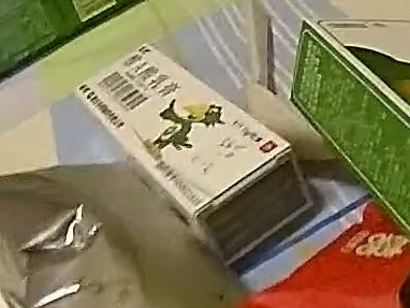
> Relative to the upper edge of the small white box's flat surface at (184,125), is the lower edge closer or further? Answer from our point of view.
closer
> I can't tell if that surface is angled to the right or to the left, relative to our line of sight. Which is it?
to the left
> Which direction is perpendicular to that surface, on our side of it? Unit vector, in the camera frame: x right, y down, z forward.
x=-0.38, y=-0.75, z=-0.55
